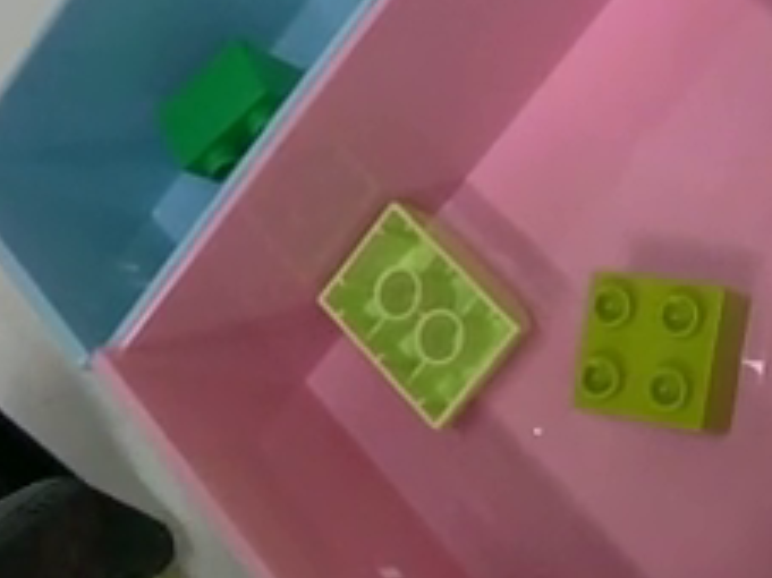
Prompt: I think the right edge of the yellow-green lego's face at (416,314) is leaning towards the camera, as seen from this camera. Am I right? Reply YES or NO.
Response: YES

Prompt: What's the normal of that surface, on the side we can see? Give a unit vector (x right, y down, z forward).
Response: x=-0.47, y=-0.11, z=-0.88

